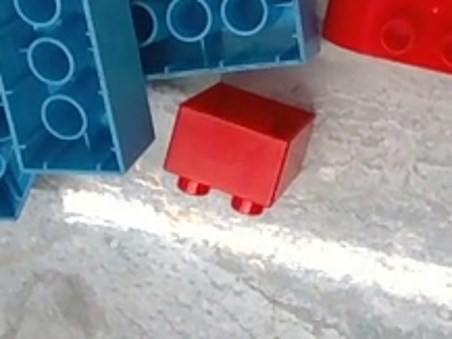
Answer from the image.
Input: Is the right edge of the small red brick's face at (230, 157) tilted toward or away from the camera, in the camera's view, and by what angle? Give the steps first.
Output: Normal (right, down, forward): (-0.33, 0.31, -0.89)
Result: toward the camera by 20 degrees
